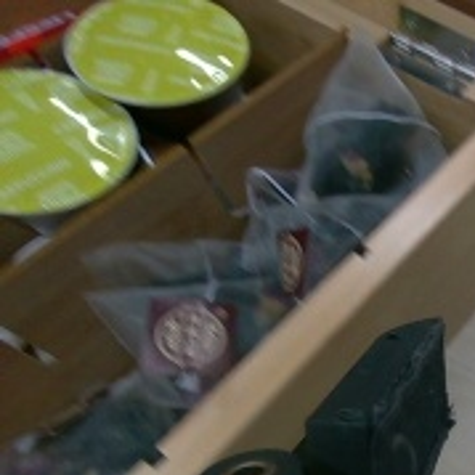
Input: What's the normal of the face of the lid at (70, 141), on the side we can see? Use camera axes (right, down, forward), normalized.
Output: (-0.09, -0.51, -0.86)
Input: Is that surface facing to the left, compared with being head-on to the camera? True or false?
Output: true
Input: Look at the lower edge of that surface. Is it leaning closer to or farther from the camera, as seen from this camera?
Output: closer
